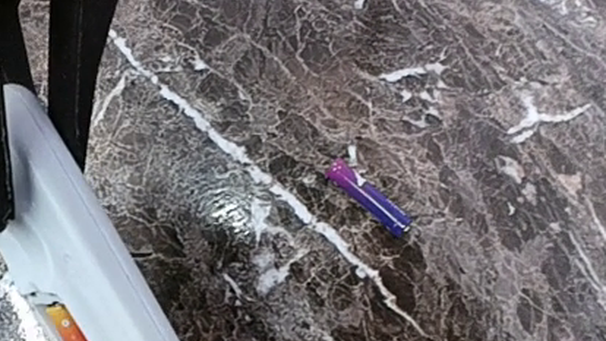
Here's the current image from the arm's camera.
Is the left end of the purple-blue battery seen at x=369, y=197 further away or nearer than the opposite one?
further away

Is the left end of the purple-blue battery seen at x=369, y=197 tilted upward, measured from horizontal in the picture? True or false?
true

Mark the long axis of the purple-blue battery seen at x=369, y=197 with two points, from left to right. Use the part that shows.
x=330, y=166 and x=407, y=230

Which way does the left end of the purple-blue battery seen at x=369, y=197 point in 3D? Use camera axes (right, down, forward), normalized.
x=-0.76, y=-0.58, z=0.30

